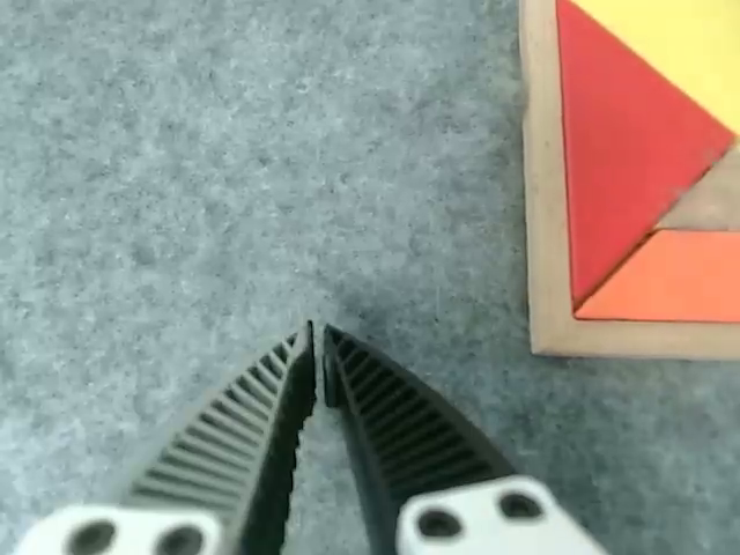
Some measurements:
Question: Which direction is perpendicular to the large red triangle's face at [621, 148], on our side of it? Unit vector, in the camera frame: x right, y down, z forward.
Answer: [-0.05, -0.22, -0.97]

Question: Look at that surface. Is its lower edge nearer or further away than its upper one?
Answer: Nearer

